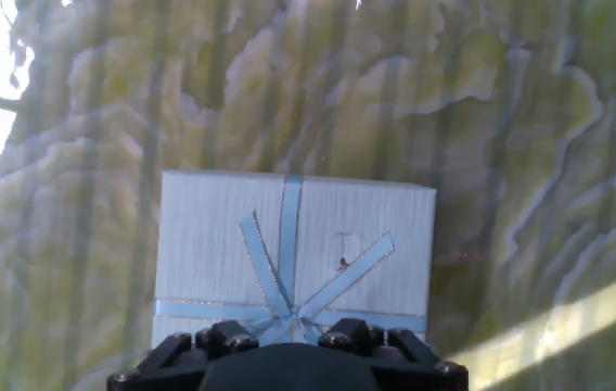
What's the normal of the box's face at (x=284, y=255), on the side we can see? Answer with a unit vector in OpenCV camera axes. (0.04, 0.04, -1.00)
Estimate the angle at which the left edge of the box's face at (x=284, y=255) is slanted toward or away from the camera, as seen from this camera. 0°
